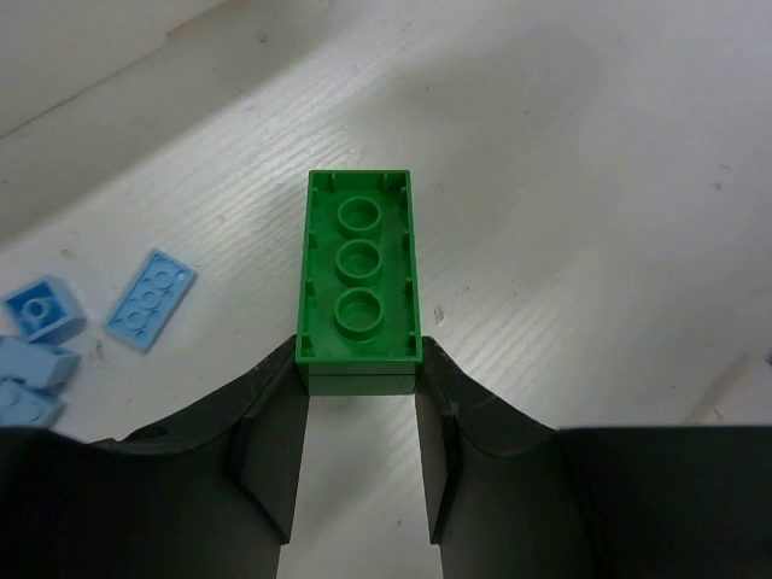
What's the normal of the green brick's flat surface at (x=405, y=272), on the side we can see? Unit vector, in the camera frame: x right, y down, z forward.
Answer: x=0.02, y=-0.46, z=-0.89
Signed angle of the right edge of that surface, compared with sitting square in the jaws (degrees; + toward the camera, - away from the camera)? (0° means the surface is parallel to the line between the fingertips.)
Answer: -2
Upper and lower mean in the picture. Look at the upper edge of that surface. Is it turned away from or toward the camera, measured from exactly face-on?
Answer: Away.
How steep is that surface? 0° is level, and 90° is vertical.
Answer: 24°.
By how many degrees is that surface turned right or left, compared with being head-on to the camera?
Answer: 4° right.
